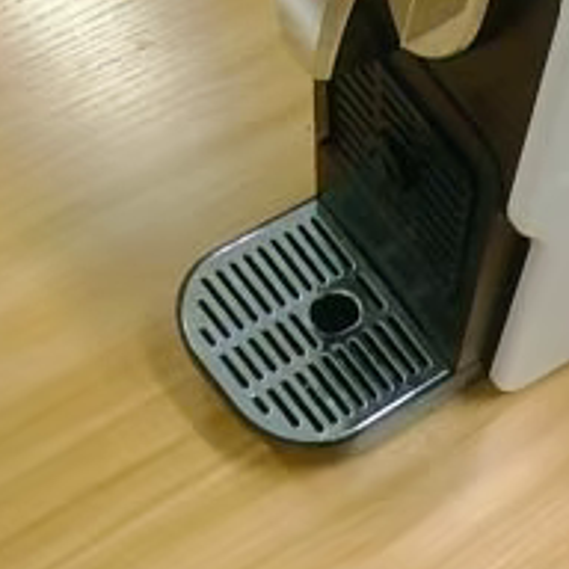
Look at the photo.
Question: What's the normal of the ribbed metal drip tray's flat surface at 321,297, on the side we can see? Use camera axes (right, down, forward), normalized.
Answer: x=0.01, y=-0.55, z=-0.84

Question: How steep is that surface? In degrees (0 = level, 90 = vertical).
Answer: 2 deg.

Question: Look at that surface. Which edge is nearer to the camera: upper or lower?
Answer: Lower.

